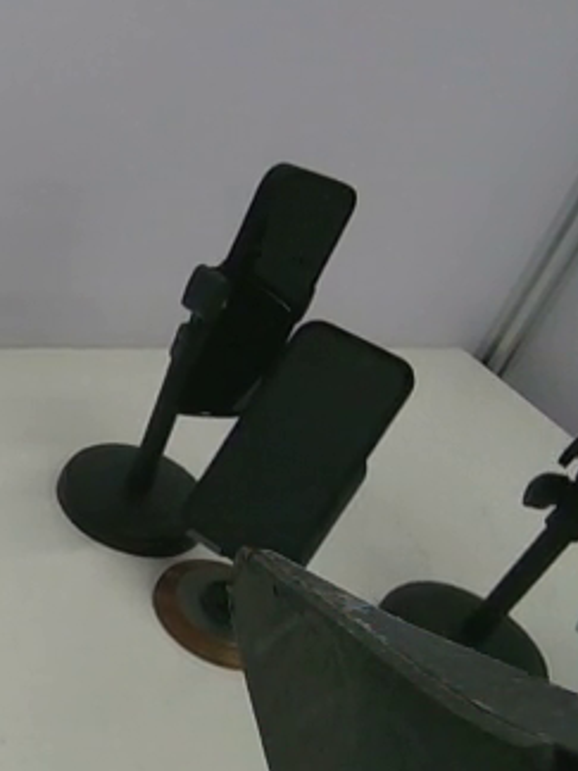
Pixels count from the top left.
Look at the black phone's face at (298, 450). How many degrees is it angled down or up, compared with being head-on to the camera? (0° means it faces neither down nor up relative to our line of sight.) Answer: up by 10°
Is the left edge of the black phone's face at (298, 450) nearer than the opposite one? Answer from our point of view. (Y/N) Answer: N
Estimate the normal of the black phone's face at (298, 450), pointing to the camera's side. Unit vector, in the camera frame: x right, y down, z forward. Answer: (-0.17, -0.23, -0.96)
